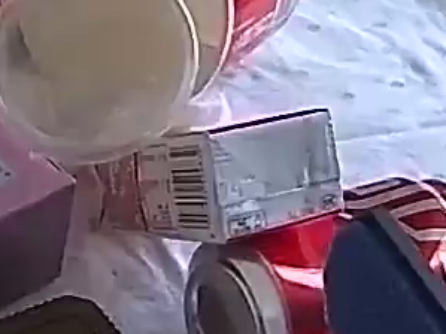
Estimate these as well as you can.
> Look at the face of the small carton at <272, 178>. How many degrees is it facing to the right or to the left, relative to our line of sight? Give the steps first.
Normal (right, down, forward): (0.50, -0.01, -0.87)
Result: 33 degrees to the right
